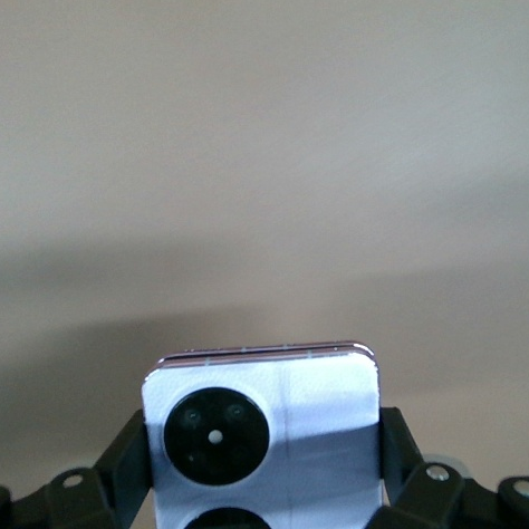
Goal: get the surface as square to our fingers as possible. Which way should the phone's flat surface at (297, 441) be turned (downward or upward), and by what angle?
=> Turn it 1° downward
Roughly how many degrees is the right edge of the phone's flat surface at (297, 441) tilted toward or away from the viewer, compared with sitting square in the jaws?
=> 5° away from the viewer
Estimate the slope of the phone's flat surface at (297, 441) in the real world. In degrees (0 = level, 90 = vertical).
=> 3°
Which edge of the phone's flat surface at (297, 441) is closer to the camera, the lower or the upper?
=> The upper edge
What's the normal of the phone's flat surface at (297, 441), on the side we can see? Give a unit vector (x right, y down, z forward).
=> x=0.03, y=0.10, z=-1.00
